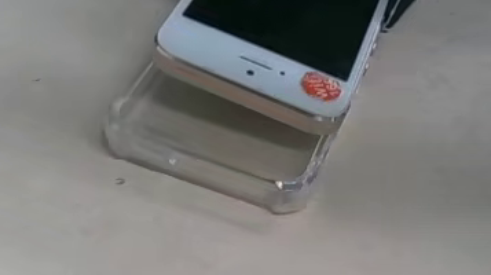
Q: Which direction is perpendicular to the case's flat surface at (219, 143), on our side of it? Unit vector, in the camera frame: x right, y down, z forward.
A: (0.08, -0.67, -0.74)
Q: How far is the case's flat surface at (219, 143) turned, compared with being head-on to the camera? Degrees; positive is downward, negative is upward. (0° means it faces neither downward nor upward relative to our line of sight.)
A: -41
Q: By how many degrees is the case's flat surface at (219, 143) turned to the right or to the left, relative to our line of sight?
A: right by 3°
